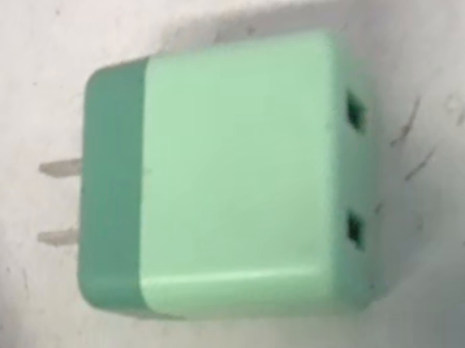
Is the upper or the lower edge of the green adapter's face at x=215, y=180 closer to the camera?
lower
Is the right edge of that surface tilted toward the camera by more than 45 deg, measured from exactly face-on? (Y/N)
N
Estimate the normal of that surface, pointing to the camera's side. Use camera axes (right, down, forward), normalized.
x=-0.37, y=-0.22, z=-0.90
